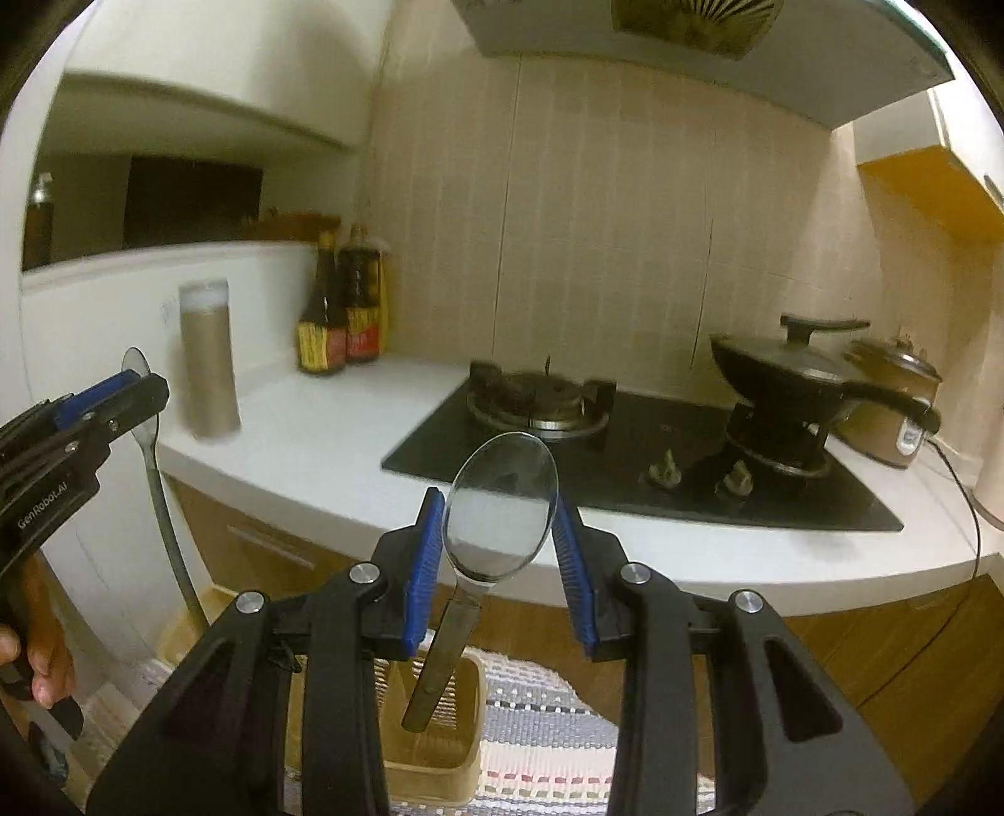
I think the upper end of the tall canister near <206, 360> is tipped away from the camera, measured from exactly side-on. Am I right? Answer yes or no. no
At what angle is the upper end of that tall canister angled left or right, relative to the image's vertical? 4° left
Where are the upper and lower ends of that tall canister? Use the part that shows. <204, 280> and <215, 439>
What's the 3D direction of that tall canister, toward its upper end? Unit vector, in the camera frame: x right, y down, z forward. (0.15, -0.92, -0.35)
